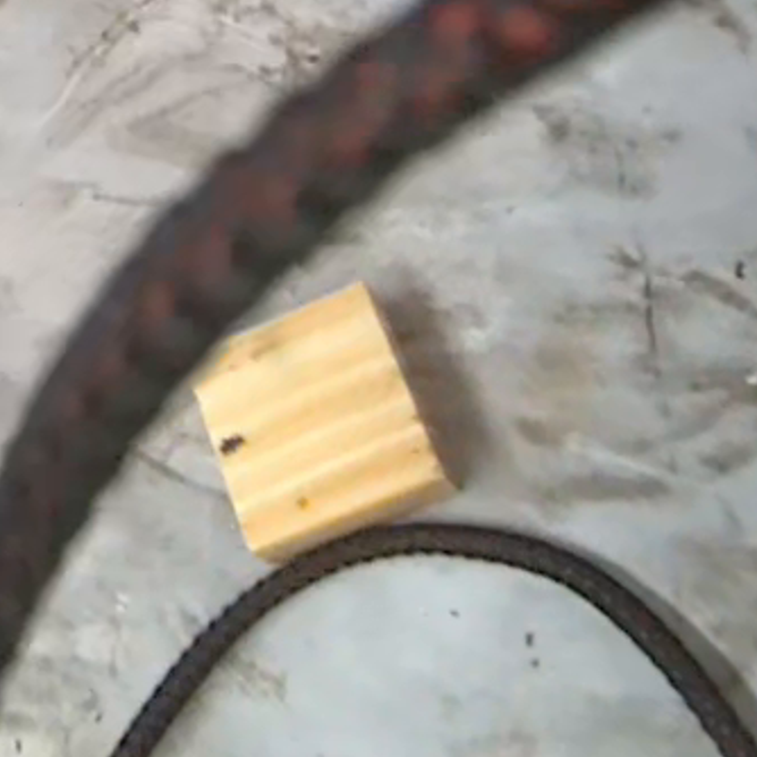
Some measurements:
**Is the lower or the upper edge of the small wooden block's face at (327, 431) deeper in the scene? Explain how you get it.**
Normal (right, down, forward): x=-0.20, y=-0.20, z=-0.96
Result: Upper

